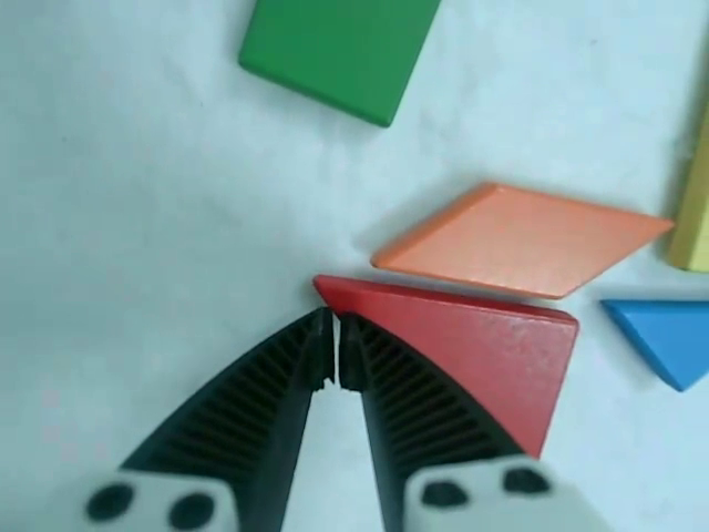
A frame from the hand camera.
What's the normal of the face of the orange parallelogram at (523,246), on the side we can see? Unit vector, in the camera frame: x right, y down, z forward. (0.07, 0.30, -0.95)
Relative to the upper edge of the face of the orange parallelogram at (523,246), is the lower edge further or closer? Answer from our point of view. Further
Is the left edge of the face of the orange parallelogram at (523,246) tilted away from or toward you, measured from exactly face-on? Toward
